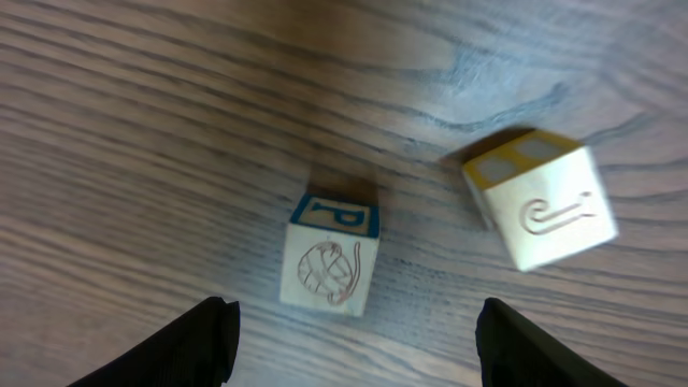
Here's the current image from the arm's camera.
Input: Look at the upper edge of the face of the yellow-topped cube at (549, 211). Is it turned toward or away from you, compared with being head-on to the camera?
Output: Toward
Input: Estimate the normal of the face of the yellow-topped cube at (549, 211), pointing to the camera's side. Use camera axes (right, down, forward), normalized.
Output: (-0.10, 0.30, -0.95)
